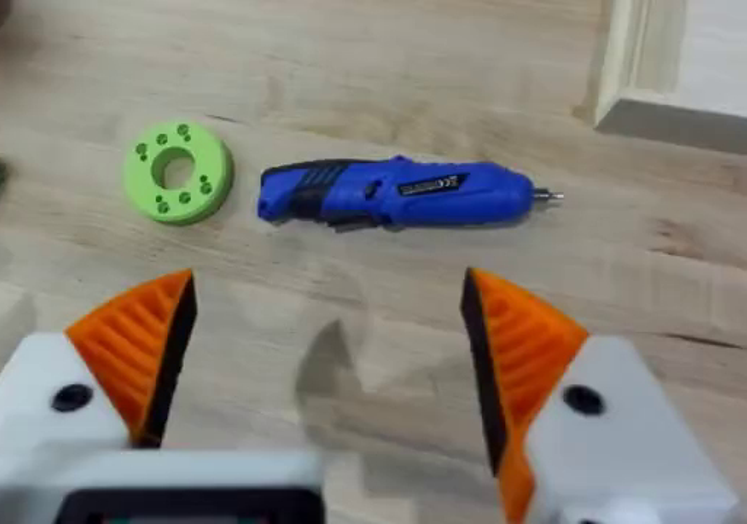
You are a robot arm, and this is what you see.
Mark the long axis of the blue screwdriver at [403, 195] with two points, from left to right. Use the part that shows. [258, 192] and [562, 198]
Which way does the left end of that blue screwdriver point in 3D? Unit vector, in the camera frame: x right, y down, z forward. [-1.00, -0.04, 0.07]
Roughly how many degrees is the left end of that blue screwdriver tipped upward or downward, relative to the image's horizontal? Up by 1°
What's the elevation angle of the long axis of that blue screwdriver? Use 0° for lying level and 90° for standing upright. 2°
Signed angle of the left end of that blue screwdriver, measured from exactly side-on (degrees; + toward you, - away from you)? -1
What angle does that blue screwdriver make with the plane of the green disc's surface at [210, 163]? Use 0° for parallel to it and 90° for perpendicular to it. 2°
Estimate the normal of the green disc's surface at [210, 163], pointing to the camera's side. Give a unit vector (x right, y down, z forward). [-0.02, -0.20, -0.98]
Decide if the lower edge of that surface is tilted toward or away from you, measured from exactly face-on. Toward
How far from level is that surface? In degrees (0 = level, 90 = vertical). 0°
